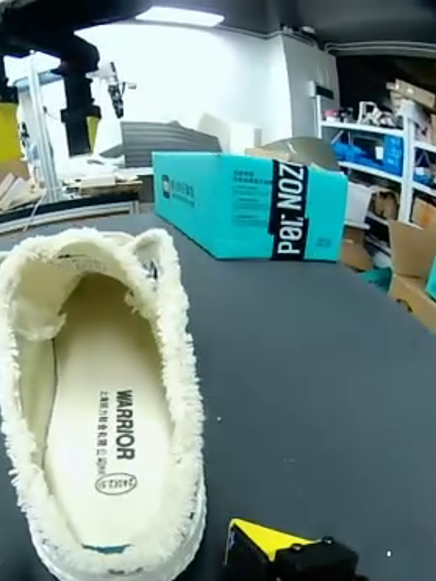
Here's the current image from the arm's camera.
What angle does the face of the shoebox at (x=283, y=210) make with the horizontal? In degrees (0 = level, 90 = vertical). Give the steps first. Normal (right, down, forward): x=0.37, y=0.42, z=-0.83
Up: x=0.07, y=-0.92, z=-0.39
Result: 88°
